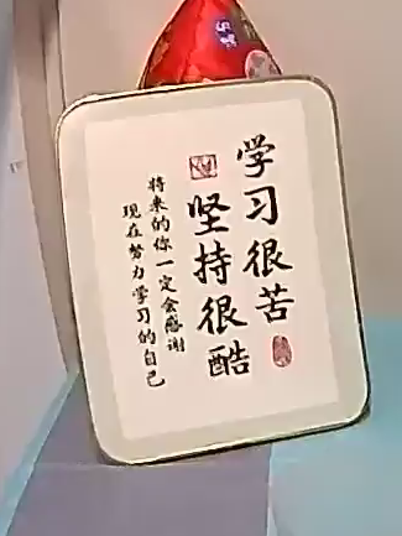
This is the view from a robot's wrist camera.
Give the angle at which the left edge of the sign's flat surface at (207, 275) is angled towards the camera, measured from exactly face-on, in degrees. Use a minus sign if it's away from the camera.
3
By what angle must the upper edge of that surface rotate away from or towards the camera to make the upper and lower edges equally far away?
Turn it 2 deg towards the camera.
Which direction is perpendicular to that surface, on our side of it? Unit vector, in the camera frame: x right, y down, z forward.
[0.04, -0.05, -1.00]
